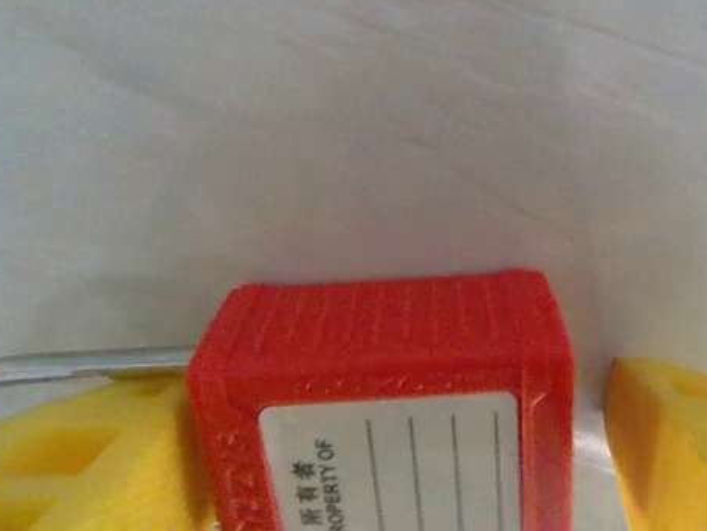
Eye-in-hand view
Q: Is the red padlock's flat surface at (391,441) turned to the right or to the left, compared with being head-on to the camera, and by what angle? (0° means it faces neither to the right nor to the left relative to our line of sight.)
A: 1° to the left
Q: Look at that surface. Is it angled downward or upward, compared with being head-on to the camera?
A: downward
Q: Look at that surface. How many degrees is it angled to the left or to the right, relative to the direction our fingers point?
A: 1° to the right
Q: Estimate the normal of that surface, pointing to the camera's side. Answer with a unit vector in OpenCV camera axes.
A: (-0.07, 0.45, -0.89)
